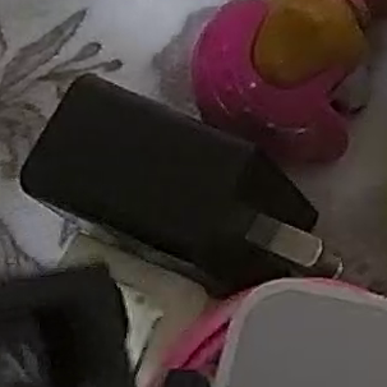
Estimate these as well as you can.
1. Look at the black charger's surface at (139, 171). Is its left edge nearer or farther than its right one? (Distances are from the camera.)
Farther
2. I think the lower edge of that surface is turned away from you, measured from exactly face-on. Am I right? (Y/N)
N
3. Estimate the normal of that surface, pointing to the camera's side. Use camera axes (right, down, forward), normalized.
(-0.43, -0.36, -0.83)
